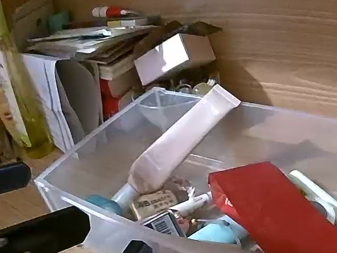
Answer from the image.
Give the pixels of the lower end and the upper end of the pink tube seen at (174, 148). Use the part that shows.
(120, 207) and (230, 90)
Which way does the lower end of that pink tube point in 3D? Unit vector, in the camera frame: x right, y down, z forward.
x=-0.69, y=0.72, z=-0.02
